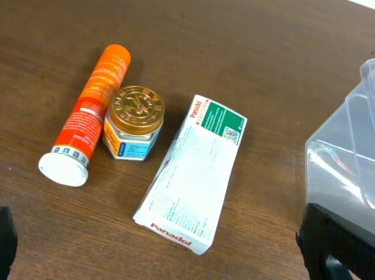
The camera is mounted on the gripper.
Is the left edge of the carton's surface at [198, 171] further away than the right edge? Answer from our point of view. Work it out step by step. Normal (right, down, forward): x=0.28, y=-0.52, z=-0.81
Result: no
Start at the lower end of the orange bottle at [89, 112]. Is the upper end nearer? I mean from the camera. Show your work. Ends: upper [121, 46]; lower [57, 182]
Axis, lower to upper (right, down, forward): x=0.12, y=-0.78, z=0.62
Result: no
